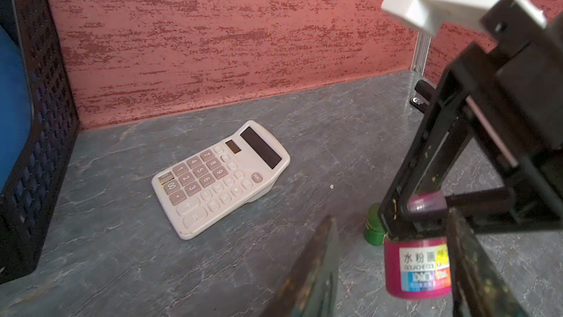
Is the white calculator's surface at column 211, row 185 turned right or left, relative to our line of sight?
left

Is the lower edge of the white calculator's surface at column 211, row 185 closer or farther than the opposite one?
closer

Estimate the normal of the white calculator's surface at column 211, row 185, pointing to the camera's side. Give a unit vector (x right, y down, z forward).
(-0.13, -0.69, -0.71)

